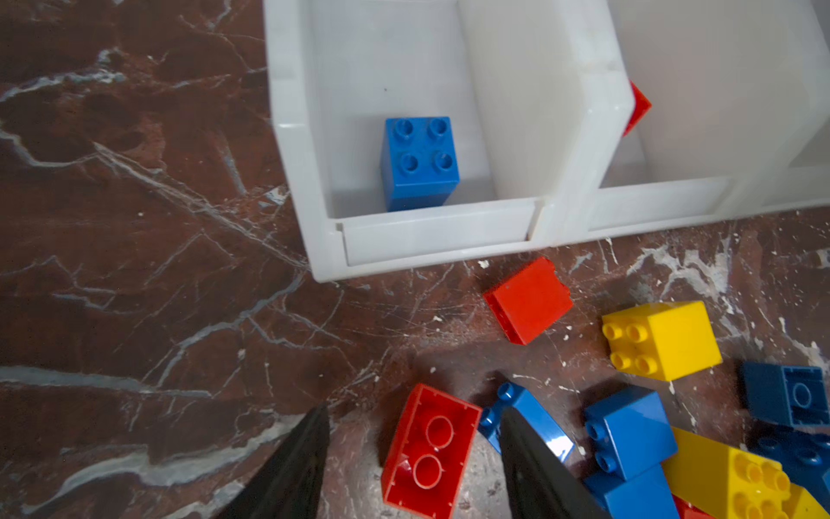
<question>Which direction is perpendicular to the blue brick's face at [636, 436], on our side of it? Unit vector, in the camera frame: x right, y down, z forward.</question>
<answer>(0.17, -0.18, -0.97)</answer>
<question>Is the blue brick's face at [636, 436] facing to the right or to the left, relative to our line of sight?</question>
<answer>Right.</answer>
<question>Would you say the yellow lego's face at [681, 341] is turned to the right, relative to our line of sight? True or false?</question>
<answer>True.</answer>
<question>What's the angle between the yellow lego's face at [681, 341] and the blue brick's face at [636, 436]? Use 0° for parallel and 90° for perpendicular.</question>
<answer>0°.</answer>
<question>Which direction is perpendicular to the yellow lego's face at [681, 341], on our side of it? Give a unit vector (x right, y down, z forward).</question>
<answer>(0.17, -0.18, -0.97)</answer>
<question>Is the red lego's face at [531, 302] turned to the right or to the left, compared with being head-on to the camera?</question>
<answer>Right.</answer>
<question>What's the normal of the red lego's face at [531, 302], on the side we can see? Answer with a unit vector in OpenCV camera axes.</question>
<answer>(0.17, -0.17, -0.97)</answer>
